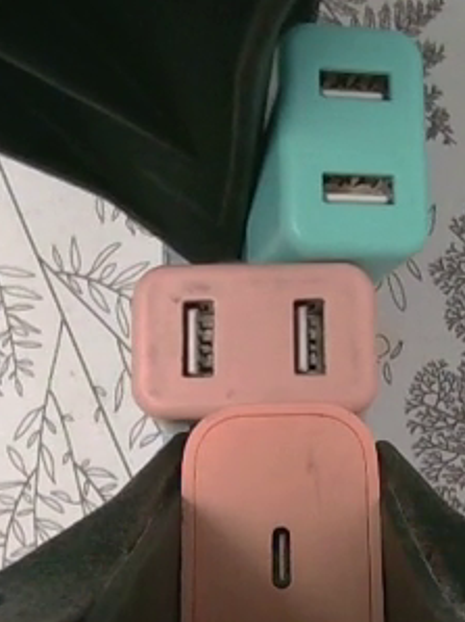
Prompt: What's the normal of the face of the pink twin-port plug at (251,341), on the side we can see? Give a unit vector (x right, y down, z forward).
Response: x=-0.09, y=-0.18, z=-0.98

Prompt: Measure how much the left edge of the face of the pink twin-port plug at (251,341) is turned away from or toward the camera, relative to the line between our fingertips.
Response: Away by 1 deg

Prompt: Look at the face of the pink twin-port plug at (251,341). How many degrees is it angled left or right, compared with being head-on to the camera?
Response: Left by 4 deg

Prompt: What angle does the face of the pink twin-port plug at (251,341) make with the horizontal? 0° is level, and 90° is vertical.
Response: 4 deg

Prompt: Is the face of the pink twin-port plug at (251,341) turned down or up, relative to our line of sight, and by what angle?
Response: Up by 9 deg

